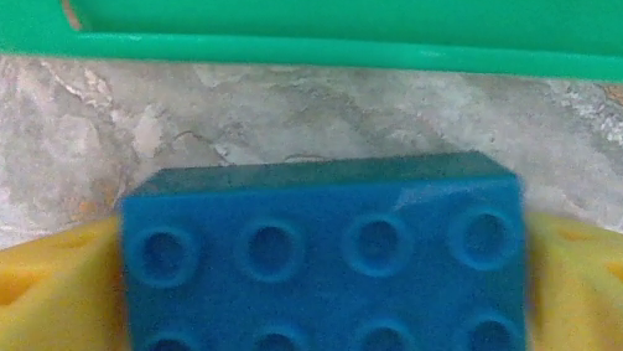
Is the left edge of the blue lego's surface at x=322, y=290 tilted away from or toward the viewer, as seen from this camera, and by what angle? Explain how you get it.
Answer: Normal (right, down, forward): (0.00, 0.26, -0.97)
Result: toward by 1 deg
